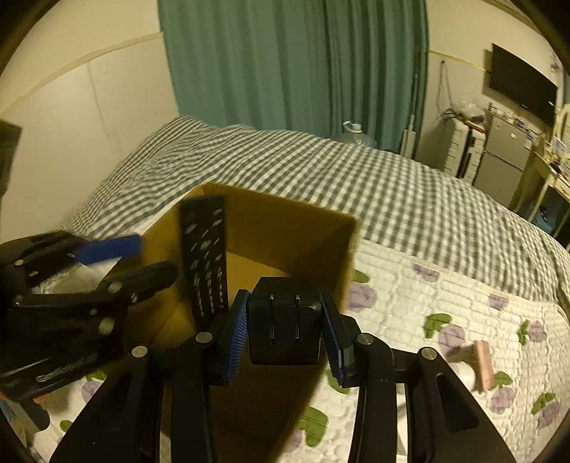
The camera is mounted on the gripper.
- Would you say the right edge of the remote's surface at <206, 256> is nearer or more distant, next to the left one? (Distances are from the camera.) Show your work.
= Normal (right, down, forward): x=0.68, y=0.38, z=-0.63
Result: more distant
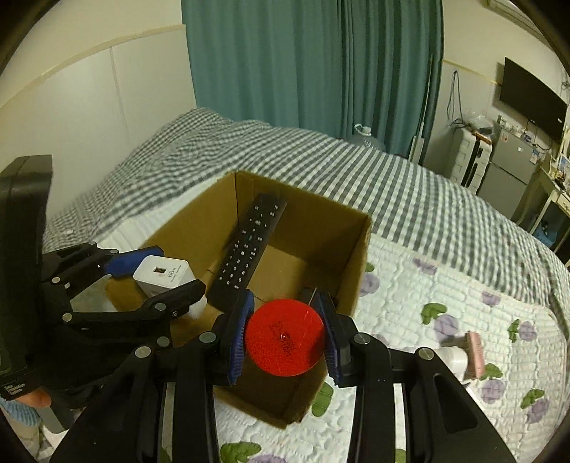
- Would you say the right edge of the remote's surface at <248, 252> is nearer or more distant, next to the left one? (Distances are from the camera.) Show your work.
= Normal (right, down, forward): x=-0.24, y=-0.33, z=-0.91
Result: nearer
